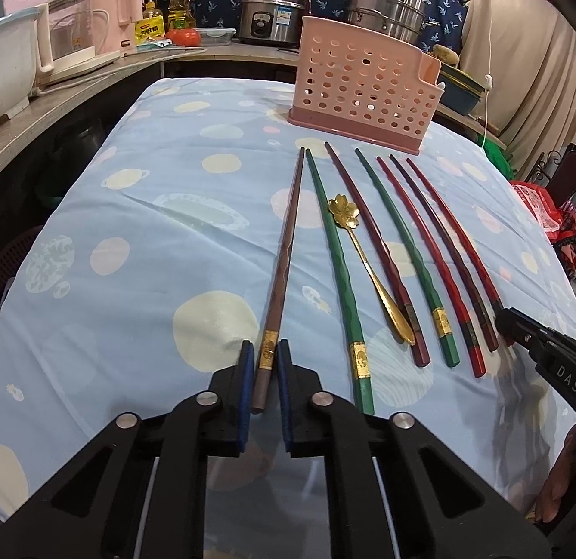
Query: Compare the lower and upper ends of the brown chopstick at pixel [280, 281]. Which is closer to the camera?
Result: Lower.
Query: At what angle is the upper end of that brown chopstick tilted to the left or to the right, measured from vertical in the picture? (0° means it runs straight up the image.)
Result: 10 deg right.
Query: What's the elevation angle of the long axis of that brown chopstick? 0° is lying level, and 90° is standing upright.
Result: 1 deg.
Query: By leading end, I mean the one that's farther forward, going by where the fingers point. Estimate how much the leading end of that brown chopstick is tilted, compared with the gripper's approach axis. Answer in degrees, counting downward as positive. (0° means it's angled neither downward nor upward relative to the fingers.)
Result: -39
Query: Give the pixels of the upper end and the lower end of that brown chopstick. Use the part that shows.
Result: [301, 147] and [255, 414]
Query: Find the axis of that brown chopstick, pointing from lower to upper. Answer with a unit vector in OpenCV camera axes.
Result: x=0.12, y=-0.80, z=0.59
